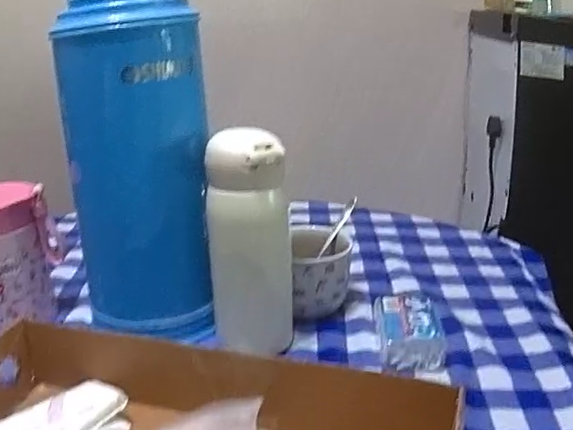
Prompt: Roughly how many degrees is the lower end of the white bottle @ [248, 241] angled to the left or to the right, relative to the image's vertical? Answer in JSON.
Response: {"direction": "right", "degrees": 4}

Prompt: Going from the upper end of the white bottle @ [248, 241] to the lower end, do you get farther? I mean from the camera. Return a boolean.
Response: true

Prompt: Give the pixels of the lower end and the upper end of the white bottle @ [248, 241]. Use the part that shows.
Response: [255, 355] and [240, 127]

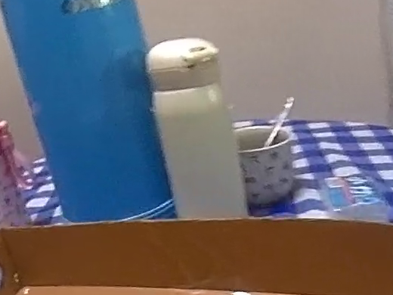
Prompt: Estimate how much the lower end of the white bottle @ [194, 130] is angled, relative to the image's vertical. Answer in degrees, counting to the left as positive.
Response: -12

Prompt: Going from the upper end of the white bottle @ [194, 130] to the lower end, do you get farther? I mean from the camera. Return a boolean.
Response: true

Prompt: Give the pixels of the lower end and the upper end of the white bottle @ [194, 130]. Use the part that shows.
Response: [212, 222] and [175, 38]

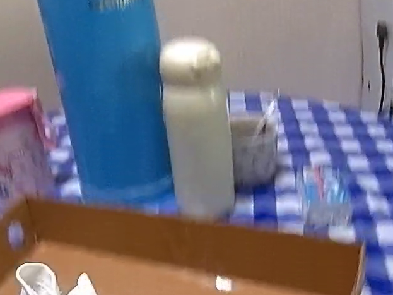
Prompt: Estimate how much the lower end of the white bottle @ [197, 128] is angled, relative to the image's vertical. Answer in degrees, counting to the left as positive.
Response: -9

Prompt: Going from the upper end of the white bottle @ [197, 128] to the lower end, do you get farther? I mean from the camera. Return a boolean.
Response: true

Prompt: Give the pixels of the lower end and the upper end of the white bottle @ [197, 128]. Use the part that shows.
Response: [209, 218] and [182, 38]

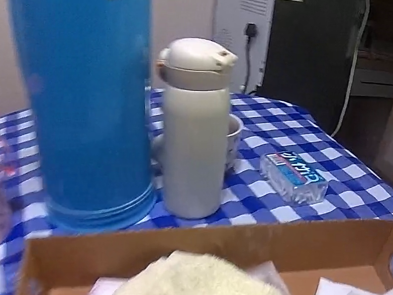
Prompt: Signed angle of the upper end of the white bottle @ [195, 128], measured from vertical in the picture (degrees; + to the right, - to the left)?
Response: 3

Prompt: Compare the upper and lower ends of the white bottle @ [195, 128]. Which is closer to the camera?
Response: upper

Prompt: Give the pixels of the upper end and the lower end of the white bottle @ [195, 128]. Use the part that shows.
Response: [201, 38] and [190, 218]

